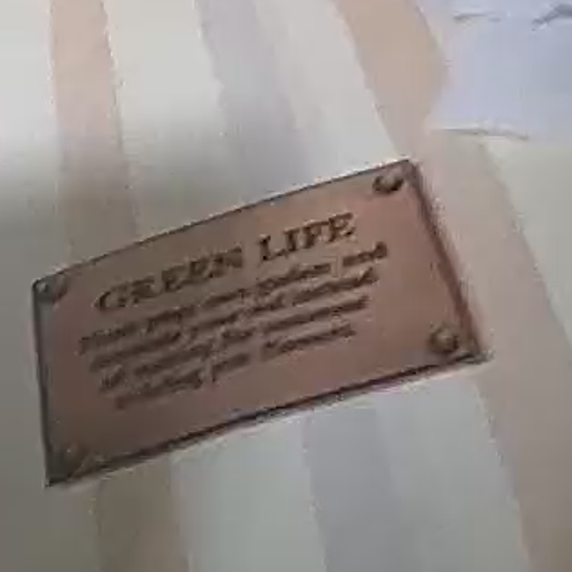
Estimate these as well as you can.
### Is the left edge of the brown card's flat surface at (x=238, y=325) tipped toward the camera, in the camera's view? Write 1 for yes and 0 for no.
0

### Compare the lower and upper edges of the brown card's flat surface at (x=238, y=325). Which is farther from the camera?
Upper

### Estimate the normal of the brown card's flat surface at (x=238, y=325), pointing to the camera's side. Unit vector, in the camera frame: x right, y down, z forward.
x=-0.27, y=-0.61, z=-0.74

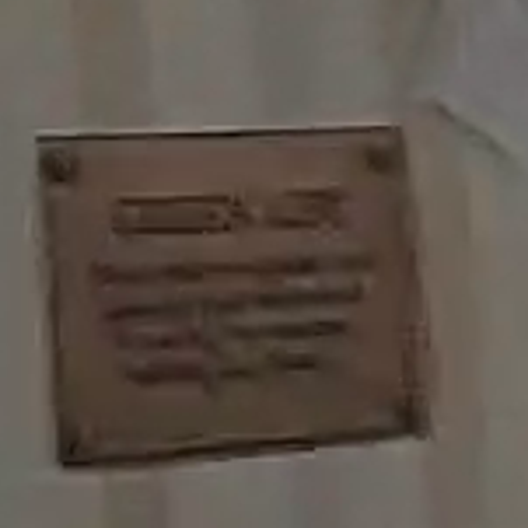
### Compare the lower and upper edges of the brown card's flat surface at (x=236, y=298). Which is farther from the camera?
Upper

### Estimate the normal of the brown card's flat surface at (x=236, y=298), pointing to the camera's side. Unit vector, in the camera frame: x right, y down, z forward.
x=0.56, y=-0.19, z=-0.81

